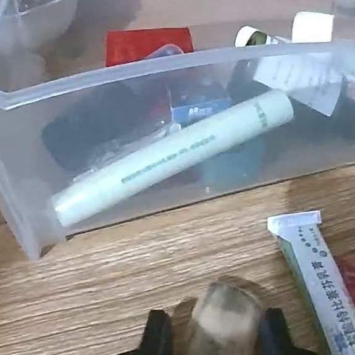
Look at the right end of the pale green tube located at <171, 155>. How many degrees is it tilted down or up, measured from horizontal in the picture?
26° up

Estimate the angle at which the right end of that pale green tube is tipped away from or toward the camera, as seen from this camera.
1° toward

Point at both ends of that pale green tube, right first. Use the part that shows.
<291, 101> and <55, 216>

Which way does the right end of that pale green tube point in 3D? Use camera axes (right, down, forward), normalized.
x=0.90, y=-0.43, z=-0.03

